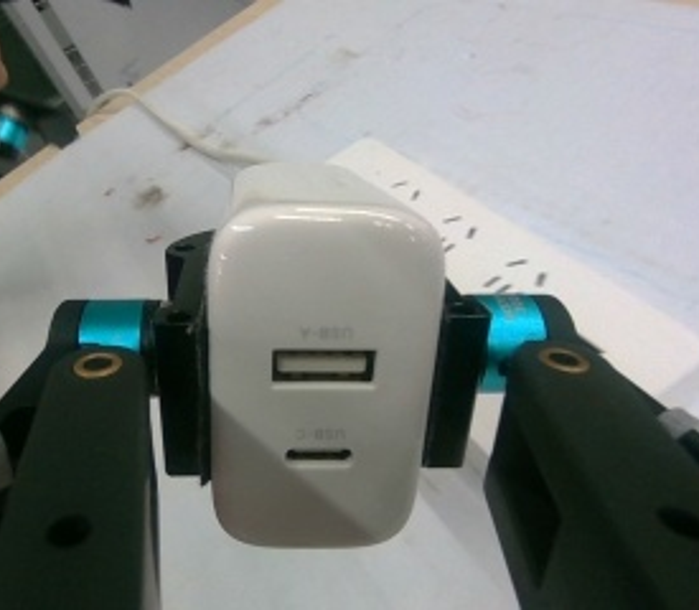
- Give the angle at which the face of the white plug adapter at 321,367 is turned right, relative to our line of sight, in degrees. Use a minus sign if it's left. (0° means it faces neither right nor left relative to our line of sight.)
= 6
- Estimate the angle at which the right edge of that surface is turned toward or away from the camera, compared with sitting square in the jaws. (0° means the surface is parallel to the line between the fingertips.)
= Toward by 2°.
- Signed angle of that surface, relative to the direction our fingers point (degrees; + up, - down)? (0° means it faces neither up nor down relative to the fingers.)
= 0
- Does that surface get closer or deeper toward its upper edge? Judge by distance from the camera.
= Closer.
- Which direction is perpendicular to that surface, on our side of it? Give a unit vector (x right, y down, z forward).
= (0.14, 0.30, -0.94)
